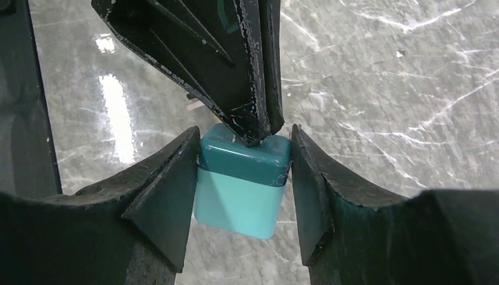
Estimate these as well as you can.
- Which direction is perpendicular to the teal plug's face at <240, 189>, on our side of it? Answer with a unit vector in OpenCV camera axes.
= (-0.16, 0.46, -0.87)
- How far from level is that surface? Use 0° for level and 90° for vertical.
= 37°
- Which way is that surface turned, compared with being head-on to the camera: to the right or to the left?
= left
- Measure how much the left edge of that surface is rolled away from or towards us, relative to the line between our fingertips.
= away by 8°
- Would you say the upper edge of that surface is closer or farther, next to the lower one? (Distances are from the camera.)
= closer
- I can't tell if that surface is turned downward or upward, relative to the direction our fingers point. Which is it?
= up
